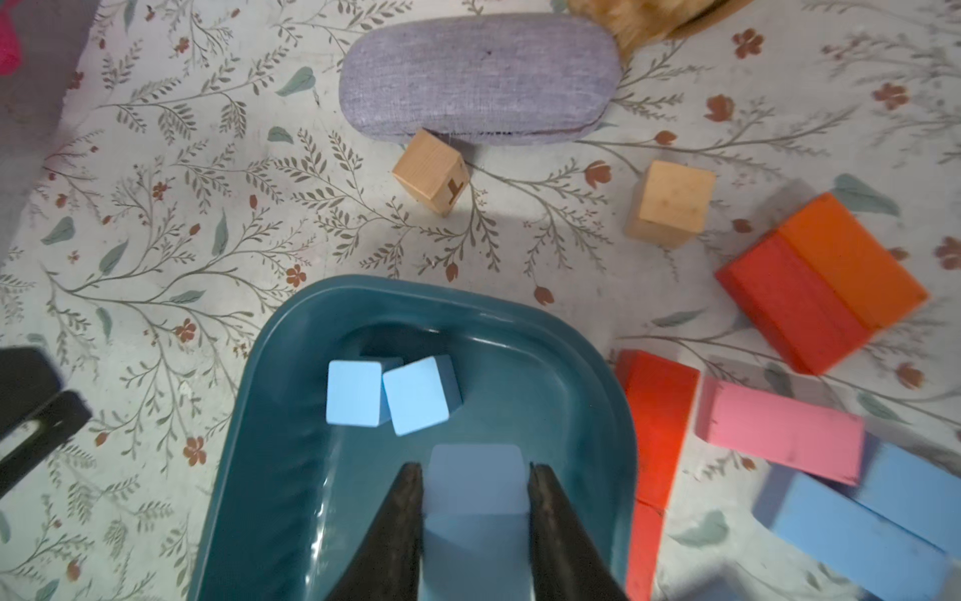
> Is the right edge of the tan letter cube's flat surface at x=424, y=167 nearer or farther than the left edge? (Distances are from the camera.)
Nearer
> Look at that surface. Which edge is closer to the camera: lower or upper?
Lower
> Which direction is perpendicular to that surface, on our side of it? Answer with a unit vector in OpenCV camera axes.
x=-0.13, y=-0.07, z=-0.99
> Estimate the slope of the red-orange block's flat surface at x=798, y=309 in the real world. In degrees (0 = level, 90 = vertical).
3 deg
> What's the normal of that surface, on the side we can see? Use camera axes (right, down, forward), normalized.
x=-0.19, y=-0.07, z=-0.98
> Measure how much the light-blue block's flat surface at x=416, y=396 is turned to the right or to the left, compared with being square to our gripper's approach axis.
Left by 8 deg
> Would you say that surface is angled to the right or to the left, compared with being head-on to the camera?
Left
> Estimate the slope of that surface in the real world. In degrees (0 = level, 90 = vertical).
4 deg
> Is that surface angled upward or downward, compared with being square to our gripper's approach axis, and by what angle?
Up by 31 deg
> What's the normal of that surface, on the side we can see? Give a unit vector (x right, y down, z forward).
x=-0.12, y=-0.06, z=-0.99
